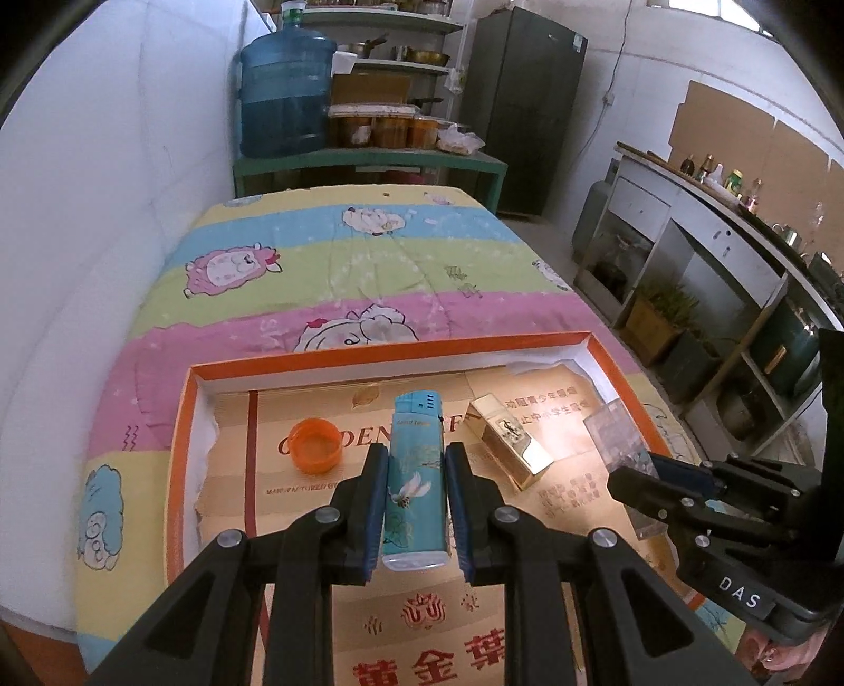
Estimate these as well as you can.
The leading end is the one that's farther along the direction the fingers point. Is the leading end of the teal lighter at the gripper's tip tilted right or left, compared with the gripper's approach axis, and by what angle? 2° right
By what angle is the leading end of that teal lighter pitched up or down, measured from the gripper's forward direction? 35° up
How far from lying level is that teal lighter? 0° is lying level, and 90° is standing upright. 3°
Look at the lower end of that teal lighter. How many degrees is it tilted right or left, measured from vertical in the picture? 2° left
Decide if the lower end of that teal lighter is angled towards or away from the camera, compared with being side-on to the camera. Towards the camera
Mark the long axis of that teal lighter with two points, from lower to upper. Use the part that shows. (414, 572) and (420, 390)
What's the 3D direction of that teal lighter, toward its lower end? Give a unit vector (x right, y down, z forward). [-0.02, 0.71, -0.70]
